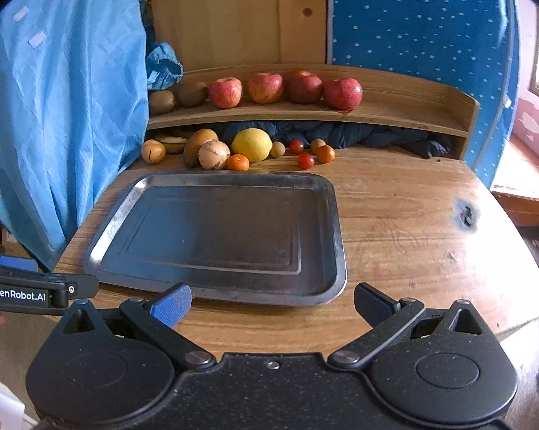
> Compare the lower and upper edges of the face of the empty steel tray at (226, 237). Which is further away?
Upper
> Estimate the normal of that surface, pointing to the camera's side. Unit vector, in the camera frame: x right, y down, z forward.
x=-0.03, y=-0.73, z=-0.68
